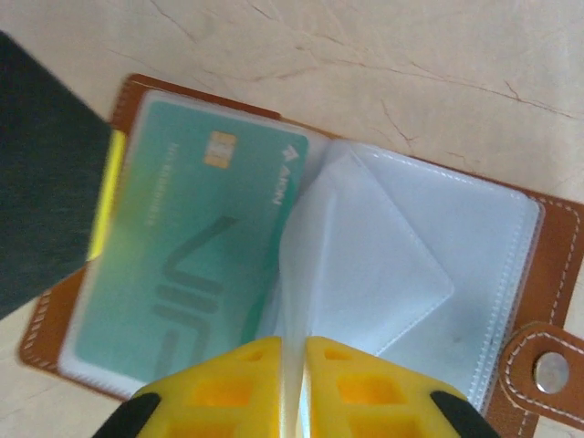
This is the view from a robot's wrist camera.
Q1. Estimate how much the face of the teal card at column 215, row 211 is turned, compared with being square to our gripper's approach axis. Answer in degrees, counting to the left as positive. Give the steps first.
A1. Normal (right, down, forward): (-0.05, -0.05, -1.00)
Fingers: (-0.01, -0.44, 0.90)
Result: 3

